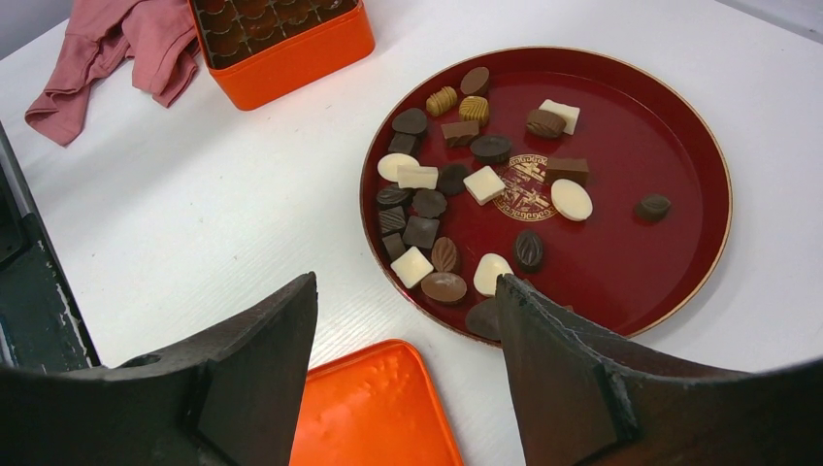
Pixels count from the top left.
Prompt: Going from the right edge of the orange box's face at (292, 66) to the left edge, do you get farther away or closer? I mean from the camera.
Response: closer

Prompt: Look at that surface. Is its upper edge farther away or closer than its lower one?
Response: closer

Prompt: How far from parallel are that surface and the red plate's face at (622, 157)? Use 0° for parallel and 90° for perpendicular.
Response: 90 deg

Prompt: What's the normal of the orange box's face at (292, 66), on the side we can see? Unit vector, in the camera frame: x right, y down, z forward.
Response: x=0.41, y=0.79, z=-0.45

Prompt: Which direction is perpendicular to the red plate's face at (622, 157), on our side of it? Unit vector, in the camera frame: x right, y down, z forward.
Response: x=-0.16, y=-0.43, z=-0.89

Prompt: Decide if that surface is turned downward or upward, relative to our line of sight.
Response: up

